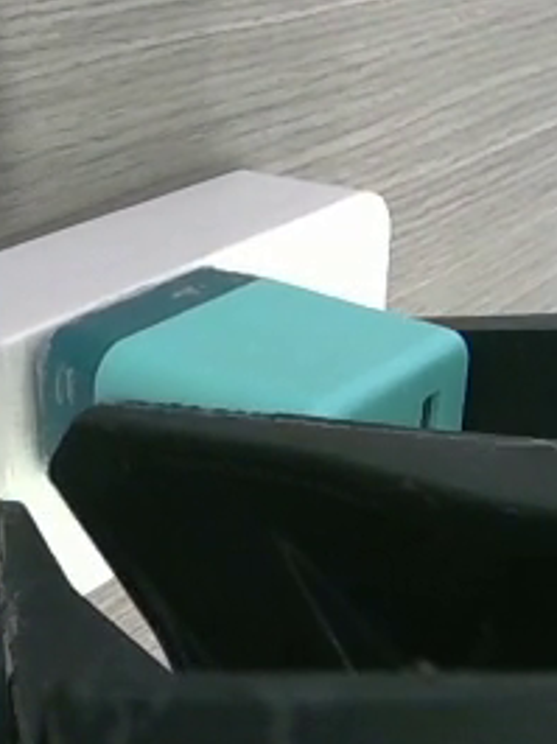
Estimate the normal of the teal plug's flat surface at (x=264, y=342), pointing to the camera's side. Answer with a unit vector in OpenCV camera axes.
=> (0.06, -0.88, -0.46)
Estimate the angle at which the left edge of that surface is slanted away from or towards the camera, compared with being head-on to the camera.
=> 7 degrees towards
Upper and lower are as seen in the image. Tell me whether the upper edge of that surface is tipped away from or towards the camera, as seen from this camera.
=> away
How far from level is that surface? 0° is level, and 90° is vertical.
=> 86 degrees
